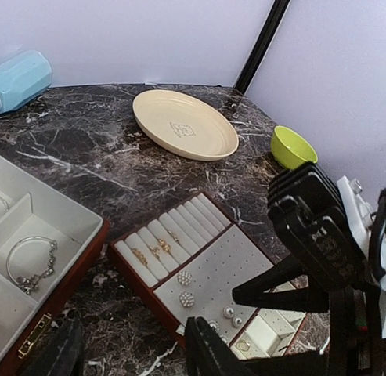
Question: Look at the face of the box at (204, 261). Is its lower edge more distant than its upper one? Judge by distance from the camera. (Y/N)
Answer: N

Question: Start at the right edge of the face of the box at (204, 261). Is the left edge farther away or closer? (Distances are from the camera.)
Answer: closer

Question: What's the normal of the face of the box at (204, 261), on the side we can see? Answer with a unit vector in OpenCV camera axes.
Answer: x=0.38, y=-0.68, z=-0.63

